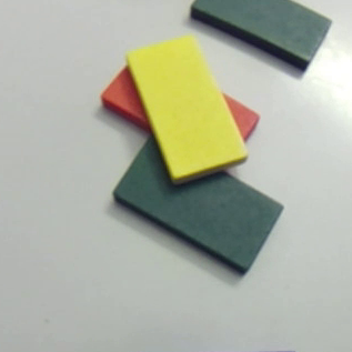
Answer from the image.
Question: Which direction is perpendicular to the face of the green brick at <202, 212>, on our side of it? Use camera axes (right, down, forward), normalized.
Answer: (0.02, -0.33, -0.94)

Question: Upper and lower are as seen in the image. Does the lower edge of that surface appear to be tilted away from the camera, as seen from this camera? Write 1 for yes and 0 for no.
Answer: 0

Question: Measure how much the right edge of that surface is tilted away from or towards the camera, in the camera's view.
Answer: 4° away

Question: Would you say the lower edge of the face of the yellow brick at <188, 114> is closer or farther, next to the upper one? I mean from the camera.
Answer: closer

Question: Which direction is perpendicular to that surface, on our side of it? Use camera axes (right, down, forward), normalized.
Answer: (0.01, -0.34, -0.94)

